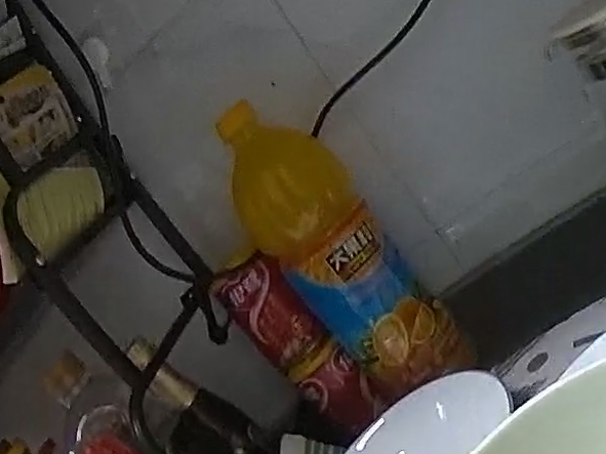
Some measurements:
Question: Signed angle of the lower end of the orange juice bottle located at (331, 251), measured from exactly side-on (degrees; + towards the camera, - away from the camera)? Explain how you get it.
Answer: Ends: lower (441, 393); upper (232, 106)
Axis, upper to lower (right, down, forward): x=0.62, y=0.78, z=0.04
Result: -5

